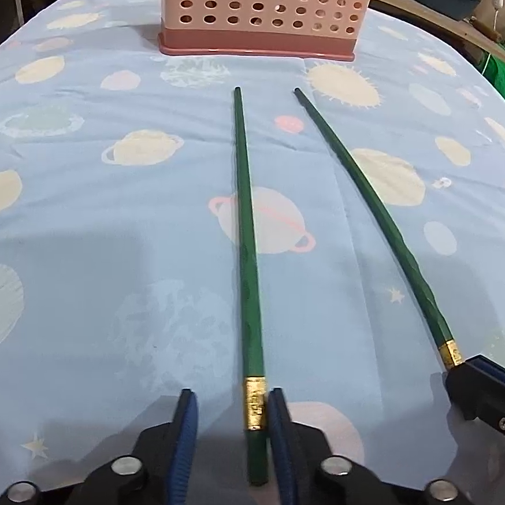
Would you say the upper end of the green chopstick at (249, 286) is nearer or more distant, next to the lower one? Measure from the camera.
more distant
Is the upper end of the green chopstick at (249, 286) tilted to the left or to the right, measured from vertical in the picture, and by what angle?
left by 3°
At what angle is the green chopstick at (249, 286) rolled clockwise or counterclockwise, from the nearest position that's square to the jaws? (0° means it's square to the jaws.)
CCW by 2°
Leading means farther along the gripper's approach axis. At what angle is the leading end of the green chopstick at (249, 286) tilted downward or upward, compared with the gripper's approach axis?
up by 49°
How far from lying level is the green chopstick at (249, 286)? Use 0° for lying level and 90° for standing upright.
1°
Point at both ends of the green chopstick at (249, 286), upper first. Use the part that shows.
(236, 87) and (257, 485)
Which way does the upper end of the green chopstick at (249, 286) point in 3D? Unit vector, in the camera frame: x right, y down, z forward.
(-0.05, -0.82, 0.56)
